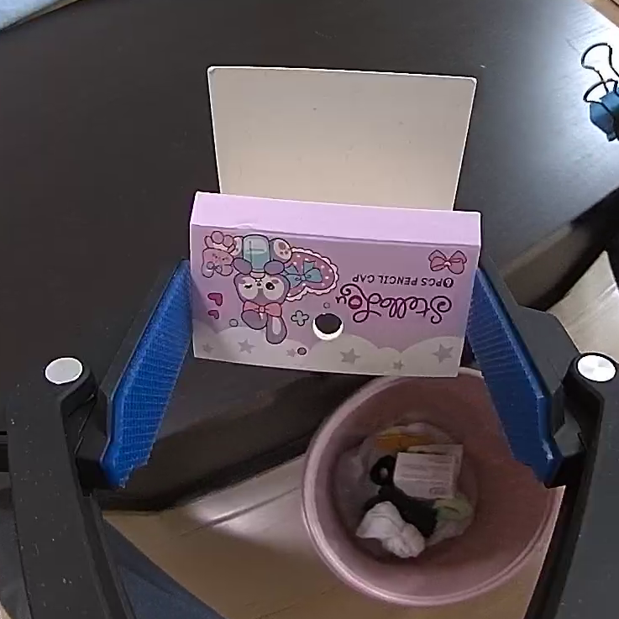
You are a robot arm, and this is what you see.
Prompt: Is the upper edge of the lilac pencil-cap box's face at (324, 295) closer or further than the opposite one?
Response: Closer

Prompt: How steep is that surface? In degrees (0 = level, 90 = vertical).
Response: 49°

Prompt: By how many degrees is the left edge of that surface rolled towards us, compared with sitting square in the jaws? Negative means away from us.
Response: -3

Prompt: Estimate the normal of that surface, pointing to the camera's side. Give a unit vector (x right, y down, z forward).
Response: x=-0.07, y=0.47, z=-0.88

